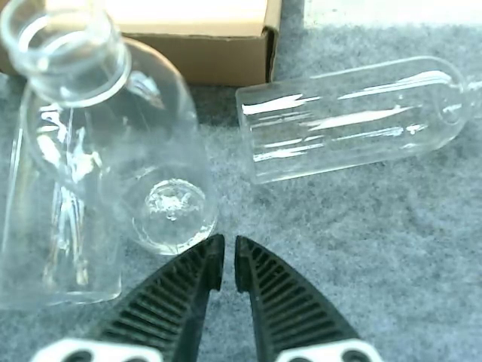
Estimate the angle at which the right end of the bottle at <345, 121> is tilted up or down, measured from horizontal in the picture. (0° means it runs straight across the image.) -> up by 13 degrees
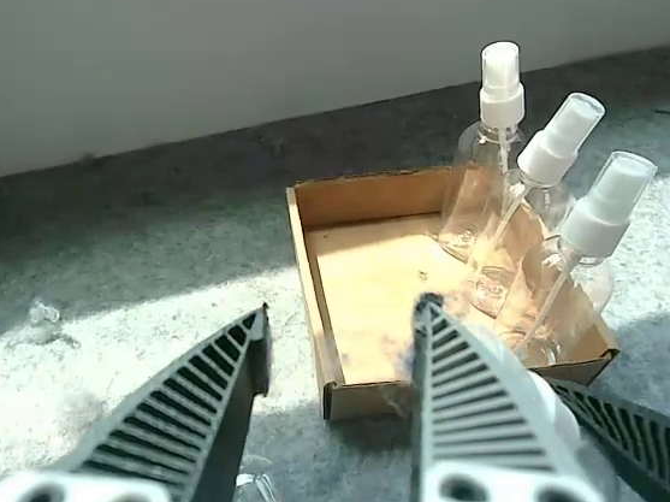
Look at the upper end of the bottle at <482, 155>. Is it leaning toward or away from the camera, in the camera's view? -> toward the camera
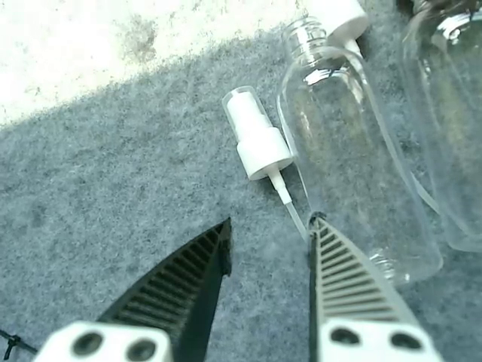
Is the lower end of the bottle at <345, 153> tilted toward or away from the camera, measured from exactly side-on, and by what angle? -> toward the camera by 6 degrees
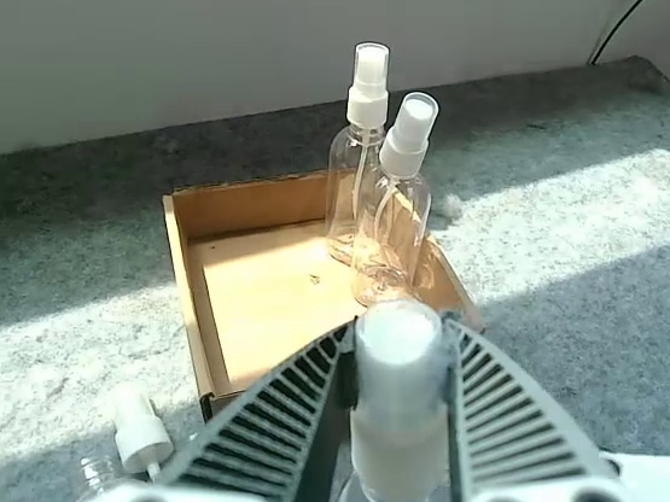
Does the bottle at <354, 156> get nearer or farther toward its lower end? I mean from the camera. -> farther
